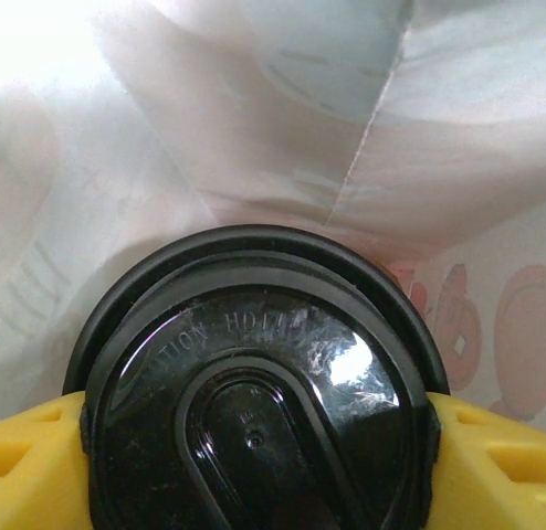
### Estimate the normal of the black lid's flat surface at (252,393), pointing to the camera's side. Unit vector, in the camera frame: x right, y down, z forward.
(0.07, -0.09, -0.99)

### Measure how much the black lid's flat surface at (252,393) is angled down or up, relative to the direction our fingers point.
32° up

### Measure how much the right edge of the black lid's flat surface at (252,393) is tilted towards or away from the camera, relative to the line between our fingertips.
2° away

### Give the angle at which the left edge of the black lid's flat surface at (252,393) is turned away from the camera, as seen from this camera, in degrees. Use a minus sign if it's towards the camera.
-1

